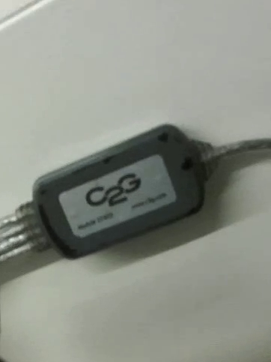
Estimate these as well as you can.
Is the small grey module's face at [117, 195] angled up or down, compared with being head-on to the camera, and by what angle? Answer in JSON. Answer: {"direction": "down", "degrees": 14}
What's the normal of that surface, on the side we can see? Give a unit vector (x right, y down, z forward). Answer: x=0.01, y=0.22, z=-0.98
